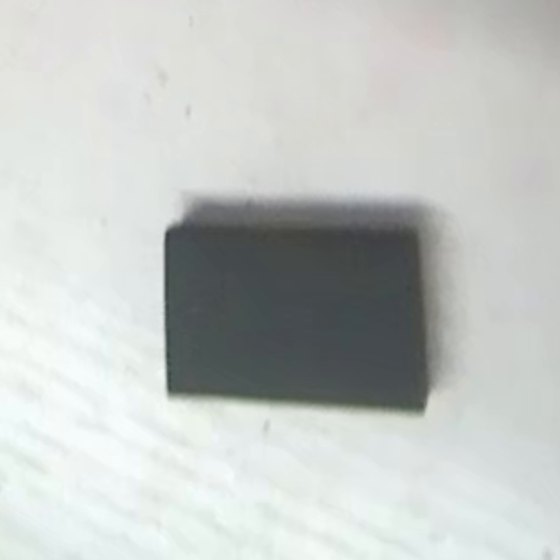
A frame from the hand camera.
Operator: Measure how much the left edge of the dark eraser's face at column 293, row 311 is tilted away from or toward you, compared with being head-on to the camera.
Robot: away by 11 deg
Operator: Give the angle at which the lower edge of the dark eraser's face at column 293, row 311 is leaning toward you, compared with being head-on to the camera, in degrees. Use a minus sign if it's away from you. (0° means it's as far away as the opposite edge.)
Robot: -12
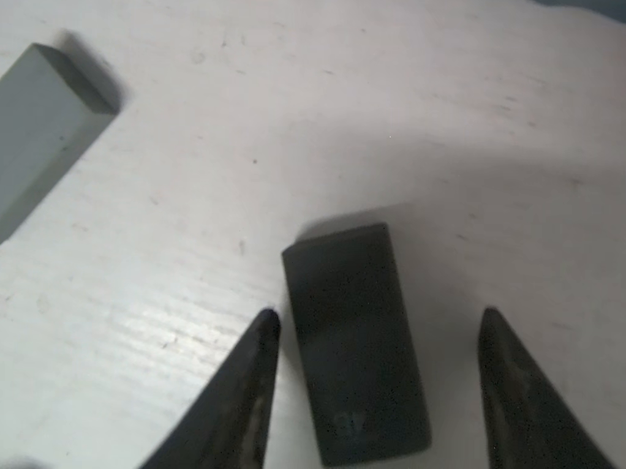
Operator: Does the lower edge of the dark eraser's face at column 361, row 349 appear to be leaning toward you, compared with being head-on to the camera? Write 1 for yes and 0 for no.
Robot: 0
